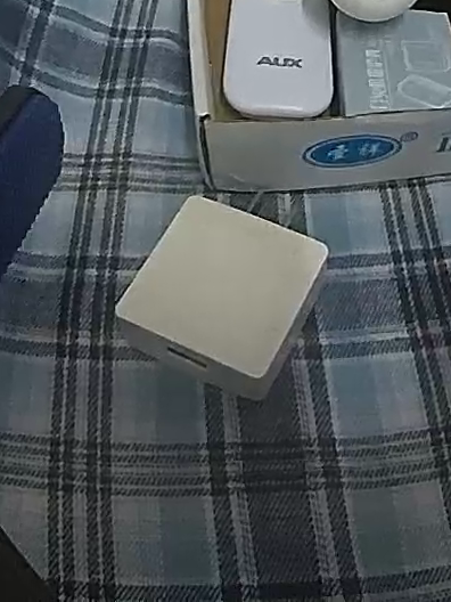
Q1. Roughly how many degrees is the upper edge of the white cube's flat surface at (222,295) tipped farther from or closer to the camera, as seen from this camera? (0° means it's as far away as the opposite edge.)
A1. 28 deg farther

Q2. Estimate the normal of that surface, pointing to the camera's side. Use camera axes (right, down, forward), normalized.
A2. x=-0.03, y=-0.46, z=-0.89

